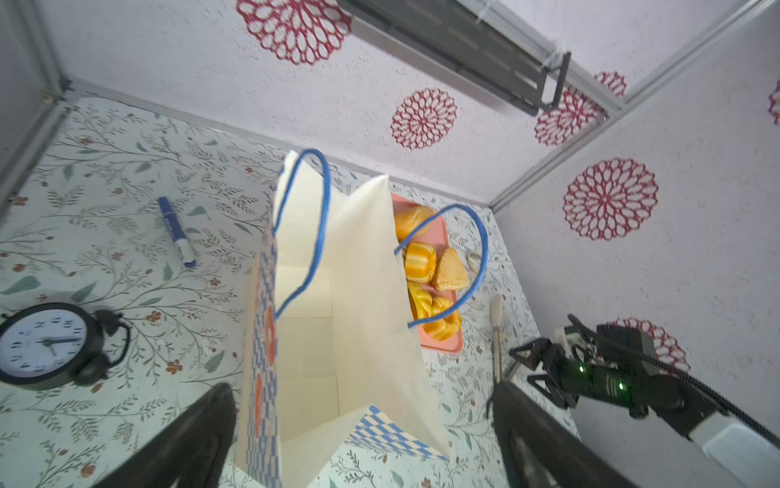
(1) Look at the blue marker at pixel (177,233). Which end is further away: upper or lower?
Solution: the upper end
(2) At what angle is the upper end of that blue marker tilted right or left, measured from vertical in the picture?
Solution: 25 degrees left
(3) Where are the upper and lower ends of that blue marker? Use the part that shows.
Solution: (160,197) and (193,267)
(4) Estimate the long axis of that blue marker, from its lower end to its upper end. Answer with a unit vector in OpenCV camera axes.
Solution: x=-0.58, y=-0.79, z=0.18
